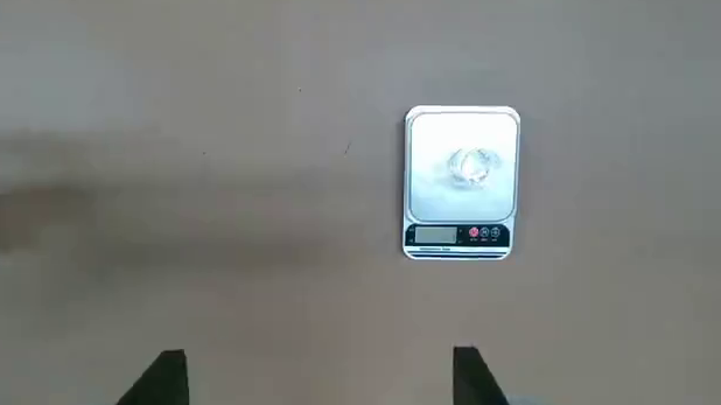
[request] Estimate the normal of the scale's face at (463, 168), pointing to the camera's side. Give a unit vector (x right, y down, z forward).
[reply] [0.00, 0.18, -0.98]
